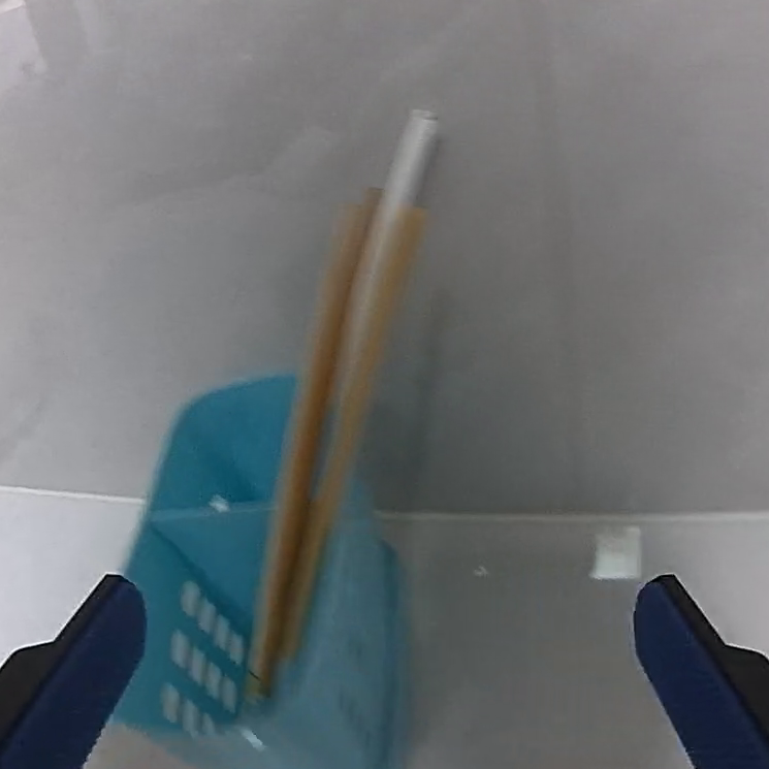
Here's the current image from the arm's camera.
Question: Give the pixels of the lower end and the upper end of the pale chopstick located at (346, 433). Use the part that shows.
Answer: (282, 661) and (414, 206)

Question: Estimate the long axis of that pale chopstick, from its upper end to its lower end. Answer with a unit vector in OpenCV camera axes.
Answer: (-0.29, 0.95, 0.13)

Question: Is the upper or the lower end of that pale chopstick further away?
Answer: lower

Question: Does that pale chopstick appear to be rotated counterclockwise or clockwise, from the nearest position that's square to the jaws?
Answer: clockwise

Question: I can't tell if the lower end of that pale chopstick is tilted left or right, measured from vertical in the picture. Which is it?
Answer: left

